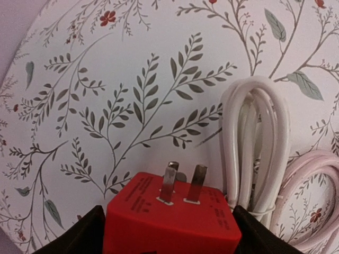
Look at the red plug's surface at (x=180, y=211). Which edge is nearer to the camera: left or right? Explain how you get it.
Normal (right, down, forward): [0.21, -0.97, -0.08]
Result: Left.
